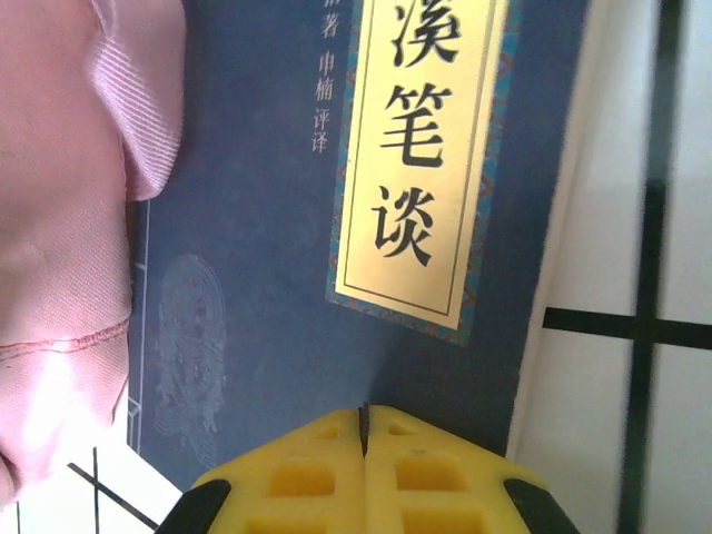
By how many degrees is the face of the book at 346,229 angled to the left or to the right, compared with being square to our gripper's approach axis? To the left by 37 deg
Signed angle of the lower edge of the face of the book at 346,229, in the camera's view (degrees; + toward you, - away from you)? 0
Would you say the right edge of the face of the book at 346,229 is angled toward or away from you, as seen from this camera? Toward me
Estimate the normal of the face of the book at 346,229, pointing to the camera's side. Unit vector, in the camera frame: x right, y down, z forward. (-0.58, 0.07, -0.81)
